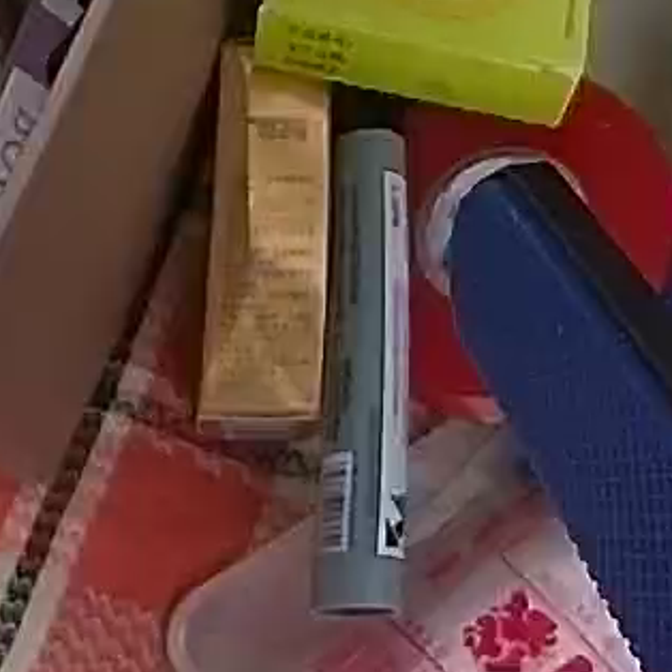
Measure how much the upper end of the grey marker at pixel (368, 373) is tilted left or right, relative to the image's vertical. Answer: right by 1 degree
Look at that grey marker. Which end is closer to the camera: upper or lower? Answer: lower
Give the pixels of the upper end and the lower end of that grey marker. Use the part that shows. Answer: (366, 126) and (359, 617)
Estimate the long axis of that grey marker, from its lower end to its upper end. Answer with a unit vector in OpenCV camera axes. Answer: (-0.01, -0.93, 0.36)
